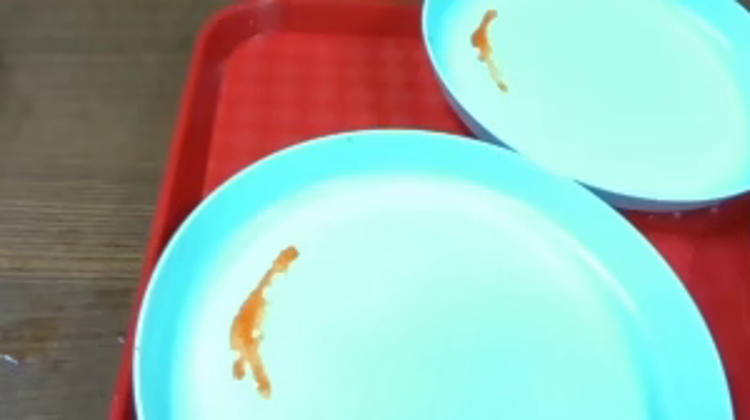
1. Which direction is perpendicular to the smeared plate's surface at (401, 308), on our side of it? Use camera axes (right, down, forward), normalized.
(0.11, -0.64, -0.76)
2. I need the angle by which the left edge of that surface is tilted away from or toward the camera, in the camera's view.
9° toward the camera
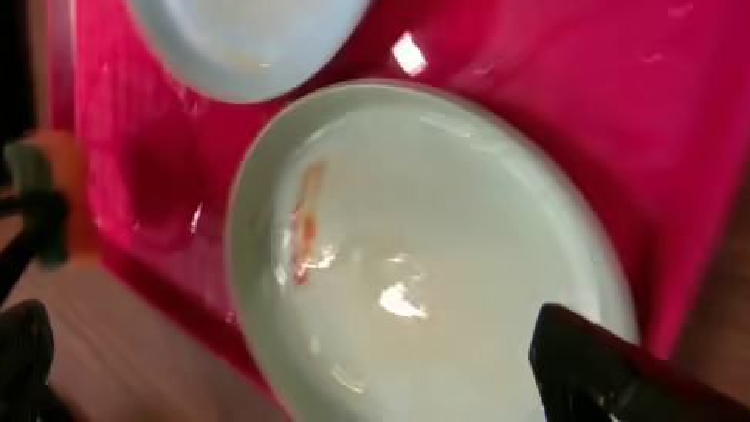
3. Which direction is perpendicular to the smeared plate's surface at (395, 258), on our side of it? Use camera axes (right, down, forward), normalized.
(-0.52, 0.27, -0.81)
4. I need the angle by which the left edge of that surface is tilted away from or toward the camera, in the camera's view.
31° away from the camera
